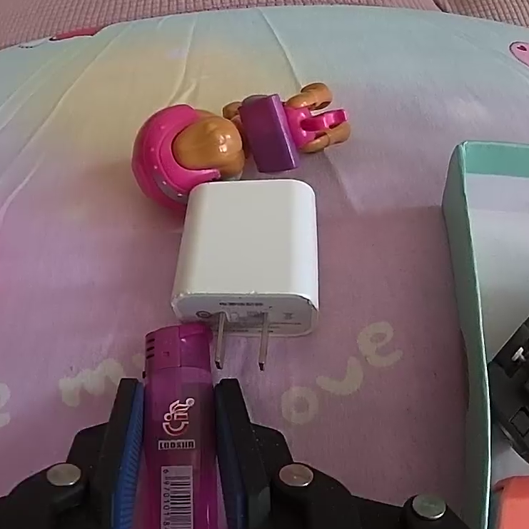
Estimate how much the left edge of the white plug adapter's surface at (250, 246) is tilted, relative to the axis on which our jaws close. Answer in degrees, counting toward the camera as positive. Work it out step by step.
Normal (right, down, forward): (-0.06, -0.54, -0.84)
Line between the fingertips: (0.98, 0.01, 0.21)
Result: -14
